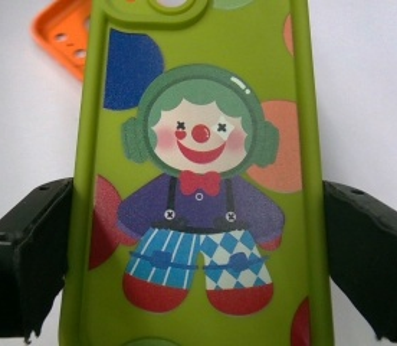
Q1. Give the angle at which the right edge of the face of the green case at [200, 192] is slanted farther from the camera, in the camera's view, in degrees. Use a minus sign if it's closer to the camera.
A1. 7

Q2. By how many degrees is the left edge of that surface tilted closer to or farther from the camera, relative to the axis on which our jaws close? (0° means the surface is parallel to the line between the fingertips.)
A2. 0 deg

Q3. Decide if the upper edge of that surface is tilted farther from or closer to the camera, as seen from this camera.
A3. farther

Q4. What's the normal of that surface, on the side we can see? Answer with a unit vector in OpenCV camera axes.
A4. x=0.11, y=-0.24, z=-0.96

